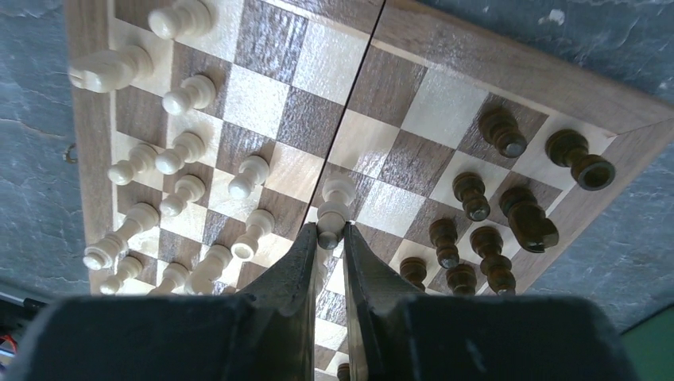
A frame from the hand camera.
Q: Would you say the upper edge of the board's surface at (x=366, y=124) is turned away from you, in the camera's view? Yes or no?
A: no
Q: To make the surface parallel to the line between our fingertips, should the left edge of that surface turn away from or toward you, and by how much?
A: turn it 9° toward me
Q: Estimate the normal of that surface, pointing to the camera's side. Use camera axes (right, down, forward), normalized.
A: x=-0.14, y=0.51, z=-0.85
